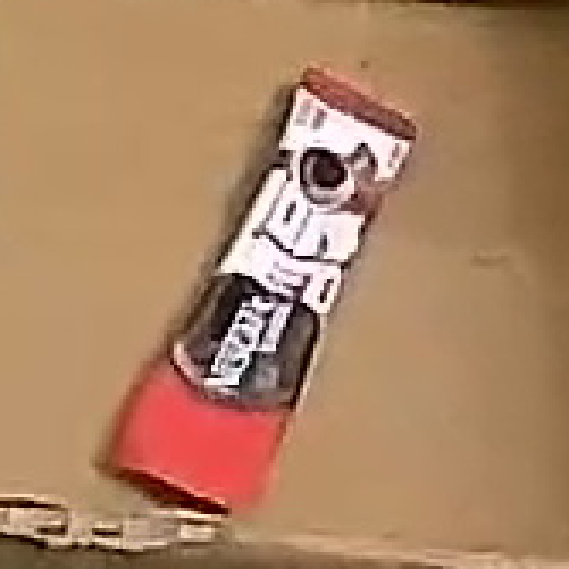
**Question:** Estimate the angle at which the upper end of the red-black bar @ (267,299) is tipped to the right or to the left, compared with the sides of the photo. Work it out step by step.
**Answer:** Ends: upper (365,88); lower (165,509)
Result: to the right by 25 degrees

